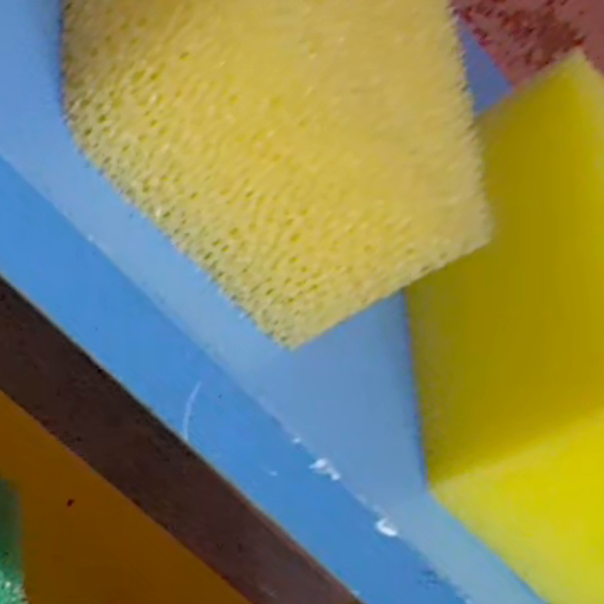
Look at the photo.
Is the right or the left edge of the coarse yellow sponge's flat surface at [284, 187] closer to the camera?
Left
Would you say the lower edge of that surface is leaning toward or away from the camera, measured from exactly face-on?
Away
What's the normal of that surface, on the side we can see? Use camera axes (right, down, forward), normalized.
(0.21, 0.67, -0.71)
